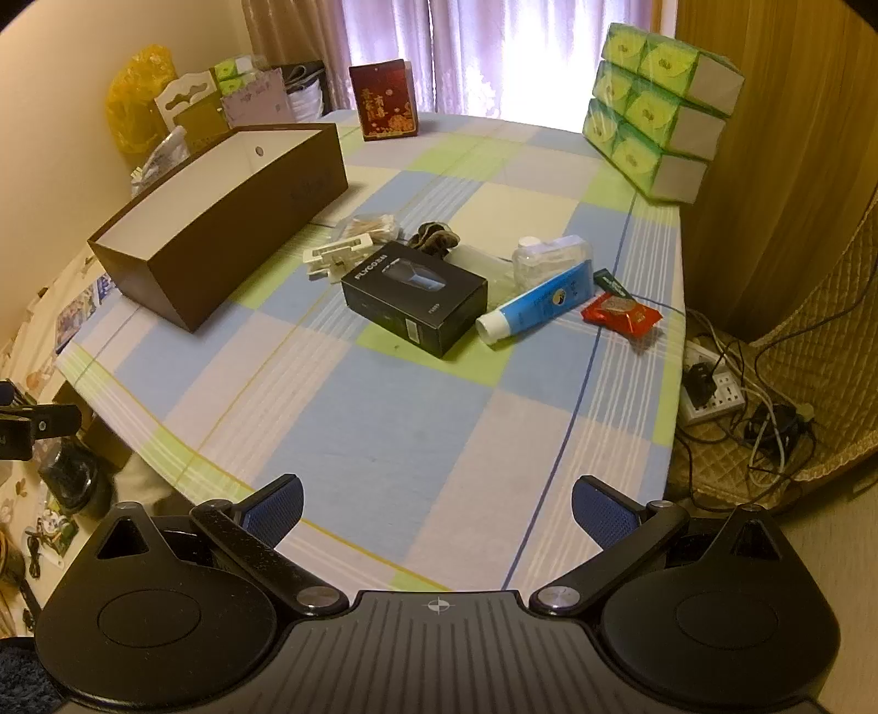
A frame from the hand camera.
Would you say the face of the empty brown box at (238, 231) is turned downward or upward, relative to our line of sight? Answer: Down.
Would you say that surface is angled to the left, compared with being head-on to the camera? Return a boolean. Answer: False
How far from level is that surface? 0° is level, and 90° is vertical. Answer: 88°.
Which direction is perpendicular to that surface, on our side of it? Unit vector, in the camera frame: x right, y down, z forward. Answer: (0.88, 0.35, -0.31)
